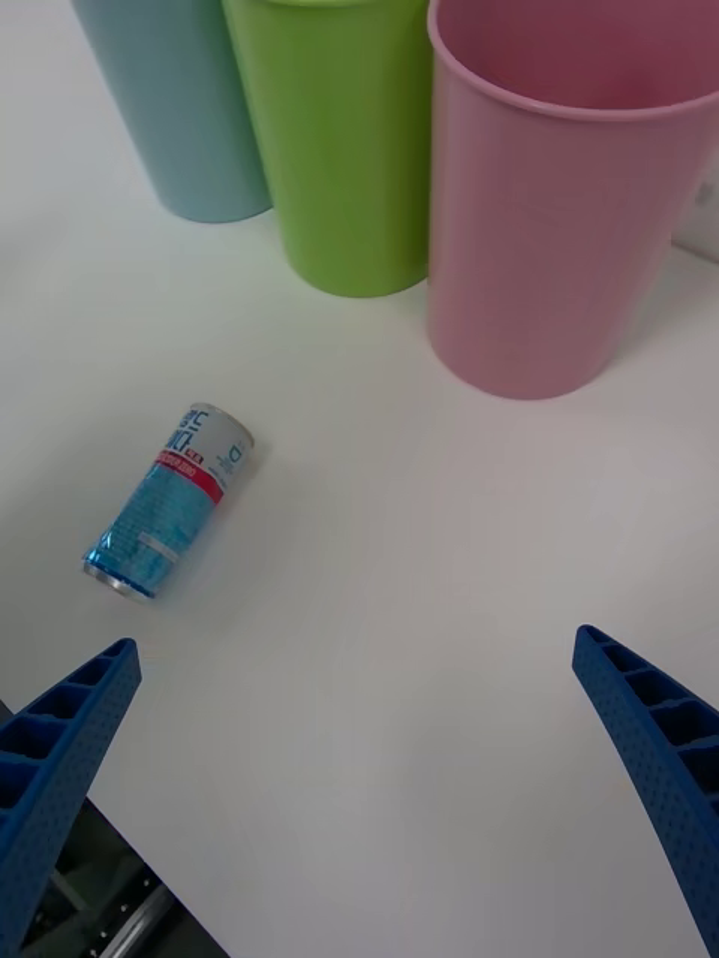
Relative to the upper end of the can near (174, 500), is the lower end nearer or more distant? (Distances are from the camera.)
nearer
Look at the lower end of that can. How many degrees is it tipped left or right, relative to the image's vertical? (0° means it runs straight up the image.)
34 degrees left
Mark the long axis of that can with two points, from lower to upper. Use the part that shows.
(113, 589) and (232, 416)
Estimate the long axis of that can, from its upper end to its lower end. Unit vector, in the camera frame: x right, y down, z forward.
[-0.45, 0.81, -0.38]
